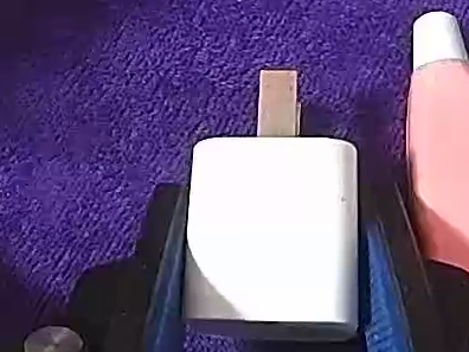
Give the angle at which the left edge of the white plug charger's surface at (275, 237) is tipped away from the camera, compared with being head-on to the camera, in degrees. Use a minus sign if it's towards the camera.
4

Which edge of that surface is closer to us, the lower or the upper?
the lower edge

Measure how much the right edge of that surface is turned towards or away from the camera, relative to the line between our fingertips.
4° towards the camera

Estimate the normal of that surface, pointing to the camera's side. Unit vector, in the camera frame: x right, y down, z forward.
x=-0.13, y=-0.25, z=-0.96

